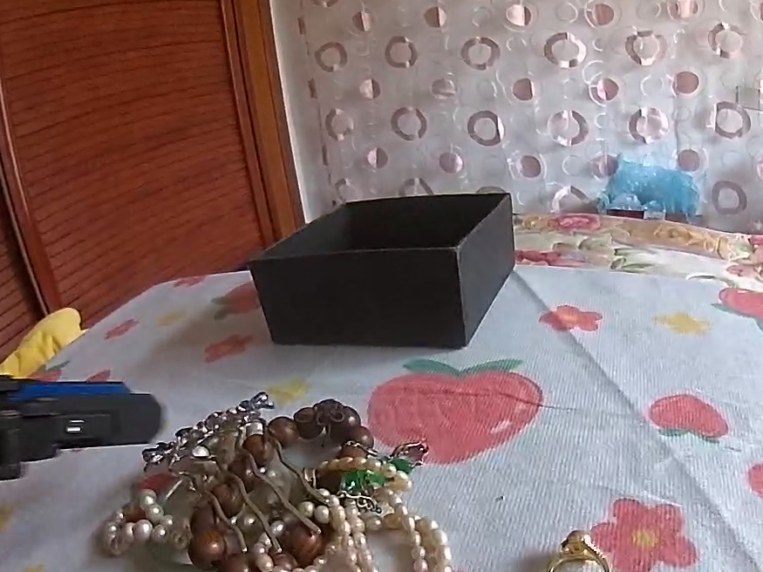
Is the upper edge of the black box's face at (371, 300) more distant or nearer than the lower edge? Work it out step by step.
Normal (right, down, forward): [-0.39, 0.40, -0.83]
Result: Nearer
